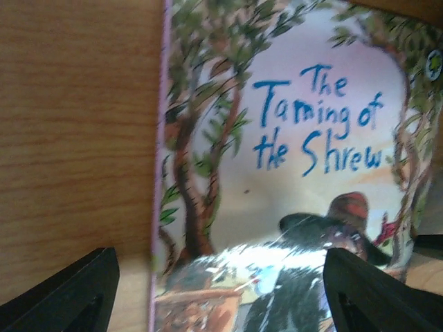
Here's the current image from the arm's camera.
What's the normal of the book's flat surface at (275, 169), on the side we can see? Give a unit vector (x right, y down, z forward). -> (0.24, 0.15, -0.96)
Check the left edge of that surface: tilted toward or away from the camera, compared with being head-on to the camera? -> toward
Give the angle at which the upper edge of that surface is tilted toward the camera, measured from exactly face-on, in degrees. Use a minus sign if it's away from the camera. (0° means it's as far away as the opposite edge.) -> 10
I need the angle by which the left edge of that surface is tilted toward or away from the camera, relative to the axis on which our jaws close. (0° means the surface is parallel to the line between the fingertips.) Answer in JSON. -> {"direction": "toward", "degrees": 14}
